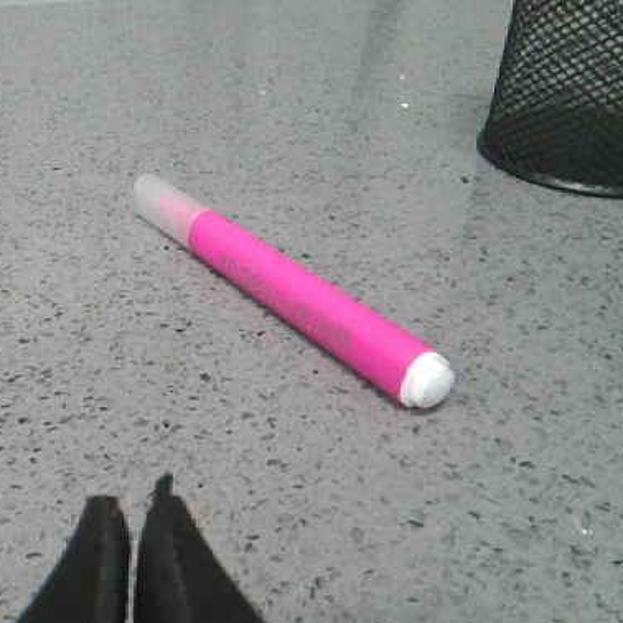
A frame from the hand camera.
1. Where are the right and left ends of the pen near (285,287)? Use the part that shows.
(447,395) and (133,186)
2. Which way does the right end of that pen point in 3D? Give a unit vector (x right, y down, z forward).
x=0.64, y=0.45, z=-0.62
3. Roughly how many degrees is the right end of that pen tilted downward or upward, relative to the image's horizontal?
34 degrees down
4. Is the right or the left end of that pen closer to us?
Right
